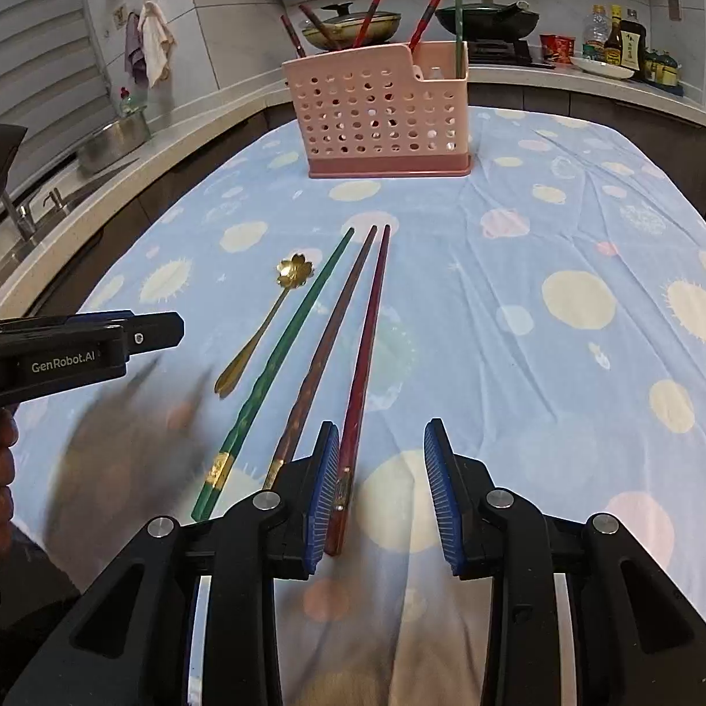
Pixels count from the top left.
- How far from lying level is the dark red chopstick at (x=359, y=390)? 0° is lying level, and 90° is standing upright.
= 1 deg
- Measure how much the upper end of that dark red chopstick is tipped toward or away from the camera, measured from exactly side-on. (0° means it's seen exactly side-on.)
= 41 deg away
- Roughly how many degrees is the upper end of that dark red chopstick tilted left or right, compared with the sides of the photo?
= 9 deg right
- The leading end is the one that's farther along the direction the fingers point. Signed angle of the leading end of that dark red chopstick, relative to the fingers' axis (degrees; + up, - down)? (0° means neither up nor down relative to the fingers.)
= 35
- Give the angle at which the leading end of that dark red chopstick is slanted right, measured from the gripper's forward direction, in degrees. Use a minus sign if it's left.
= 7
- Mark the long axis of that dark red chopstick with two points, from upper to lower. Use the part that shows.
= (x=387, y=225) and (x=333, y=555)
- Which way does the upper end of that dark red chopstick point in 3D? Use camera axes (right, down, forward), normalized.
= [0.15, -0.78, 0.61]
